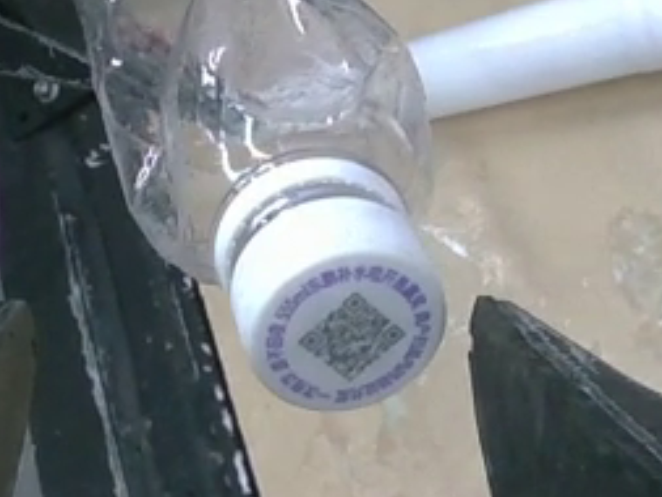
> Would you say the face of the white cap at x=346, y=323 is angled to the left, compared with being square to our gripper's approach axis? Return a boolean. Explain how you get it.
Normal (right, down, forward): x=0.22, y=0.49, z=-0.84
Fingers: x=-0.04, y=-0.80, z=0.60
Result: false
